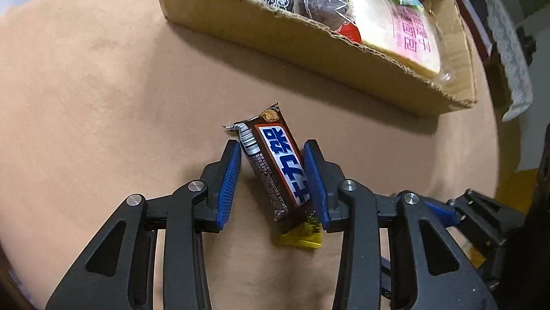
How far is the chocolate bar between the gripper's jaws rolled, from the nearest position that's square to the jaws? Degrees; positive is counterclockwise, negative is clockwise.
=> 24
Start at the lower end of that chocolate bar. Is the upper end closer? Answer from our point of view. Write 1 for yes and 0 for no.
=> 1
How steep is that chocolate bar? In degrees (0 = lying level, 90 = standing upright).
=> 1°
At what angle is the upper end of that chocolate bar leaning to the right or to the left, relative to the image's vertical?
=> 22° left
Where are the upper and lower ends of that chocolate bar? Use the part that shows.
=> (x=255, y=111) and (x=303, y=226)
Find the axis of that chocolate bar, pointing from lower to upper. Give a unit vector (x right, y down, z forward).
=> x=-0.37, y=-0.92, z=-0.14
